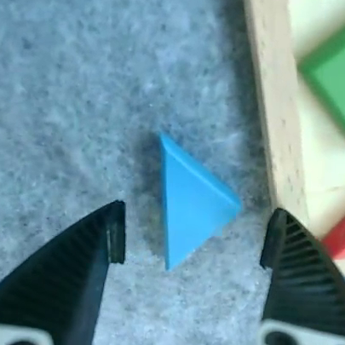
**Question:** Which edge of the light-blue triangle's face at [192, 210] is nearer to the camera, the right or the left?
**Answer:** the left edge

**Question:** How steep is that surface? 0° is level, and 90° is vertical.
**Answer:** 2 deg

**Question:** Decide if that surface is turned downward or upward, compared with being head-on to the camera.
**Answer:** downward

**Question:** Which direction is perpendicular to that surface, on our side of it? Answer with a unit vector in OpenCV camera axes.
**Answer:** x=0.10, y=0.47, z=-0.88

